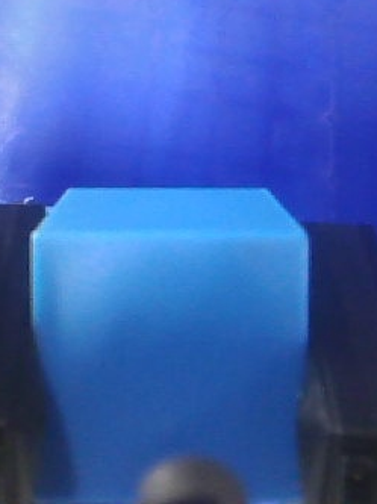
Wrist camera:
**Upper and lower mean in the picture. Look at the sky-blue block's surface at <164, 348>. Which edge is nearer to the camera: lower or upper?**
The upper edge

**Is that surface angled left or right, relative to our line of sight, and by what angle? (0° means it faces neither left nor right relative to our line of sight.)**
Right by 3 degrees

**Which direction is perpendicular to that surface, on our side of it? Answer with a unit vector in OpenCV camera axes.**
x=0.08, y=0.28, z=-0.96

